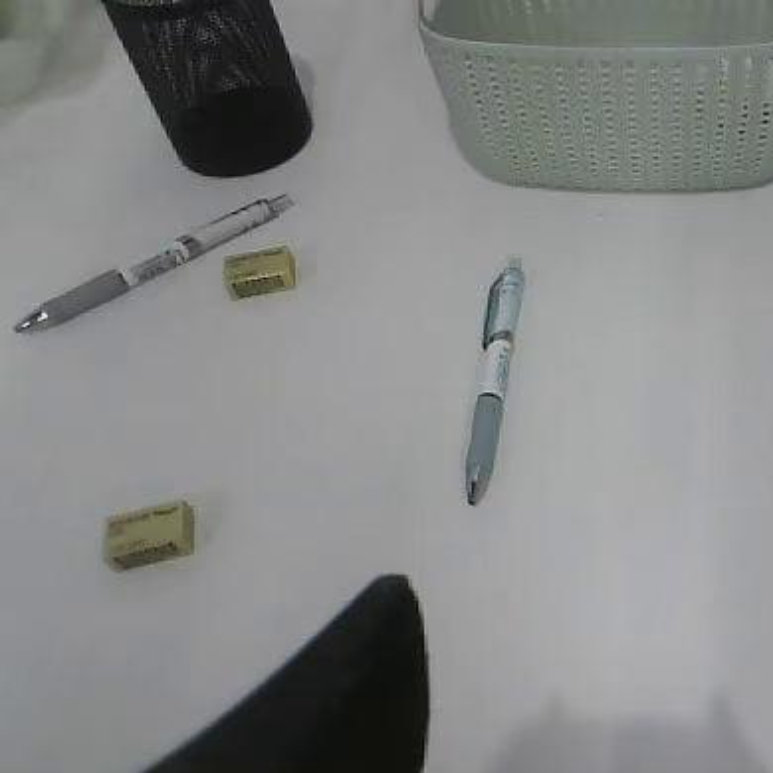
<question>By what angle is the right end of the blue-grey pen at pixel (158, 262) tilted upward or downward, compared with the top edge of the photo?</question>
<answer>upward by 26 degrees</answer>
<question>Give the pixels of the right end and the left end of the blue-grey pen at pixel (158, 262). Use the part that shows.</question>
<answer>(289, 198) and (16, 332)</answer>
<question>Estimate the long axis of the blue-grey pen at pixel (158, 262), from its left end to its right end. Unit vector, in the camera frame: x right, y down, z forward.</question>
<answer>(0.82, -0.52, 0.22)</answer>
